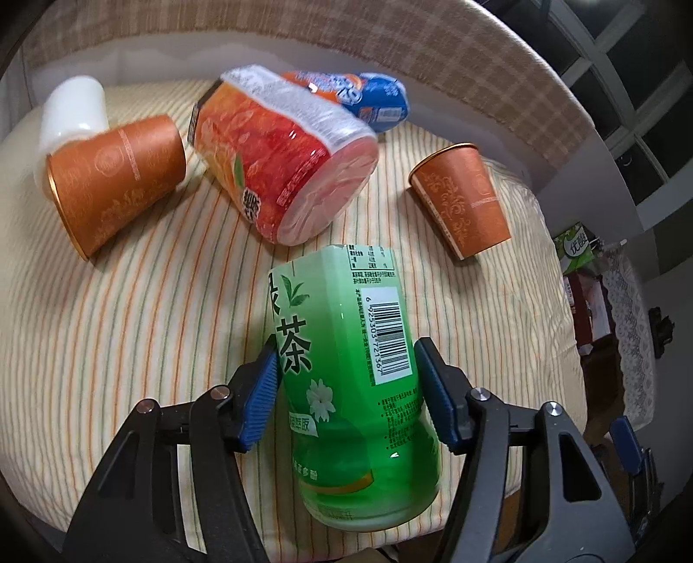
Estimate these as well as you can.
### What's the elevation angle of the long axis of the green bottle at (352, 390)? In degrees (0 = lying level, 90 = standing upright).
5°

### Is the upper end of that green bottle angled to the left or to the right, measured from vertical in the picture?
Left

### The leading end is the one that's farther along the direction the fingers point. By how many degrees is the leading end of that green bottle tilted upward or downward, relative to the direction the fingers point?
59° up

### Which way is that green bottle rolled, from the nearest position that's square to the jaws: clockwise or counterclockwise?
CCW

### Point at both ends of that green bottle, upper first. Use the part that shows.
(327, 246) and (380, 529)

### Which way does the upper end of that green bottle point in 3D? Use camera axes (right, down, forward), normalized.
[-0.17, -0.96, 0.24]

